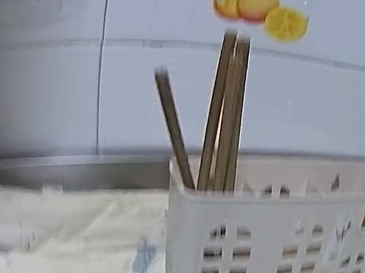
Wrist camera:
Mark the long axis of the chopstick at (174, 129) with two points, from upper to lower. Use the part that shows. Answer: (159, 68) and (189, 190)
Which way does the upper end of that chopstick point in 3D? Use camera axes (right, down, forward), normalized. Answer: (-0.18, -0.75, -0.64)
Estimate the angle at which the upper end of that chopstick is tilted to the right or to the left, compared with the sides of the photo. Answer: 14° left.
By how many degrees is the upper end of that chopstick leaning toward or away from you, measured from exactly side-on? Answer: 40° toward.
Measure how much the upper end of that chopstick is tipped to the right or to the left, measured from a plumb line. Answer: 16° left.
